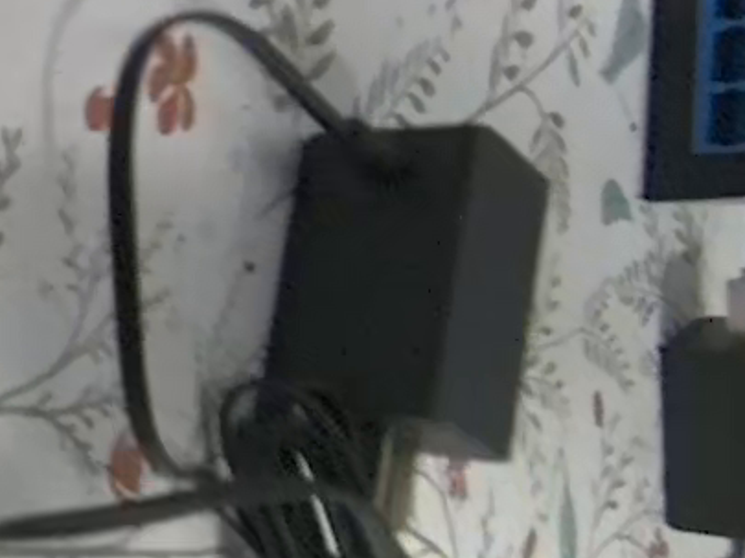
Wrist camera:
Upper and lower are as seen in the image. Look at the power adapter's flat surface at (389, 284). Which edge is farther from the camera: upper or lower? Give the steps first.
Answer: Normal (right, down, forward): (-0.14, -0.18, -0.97)
Result: The upper edge.
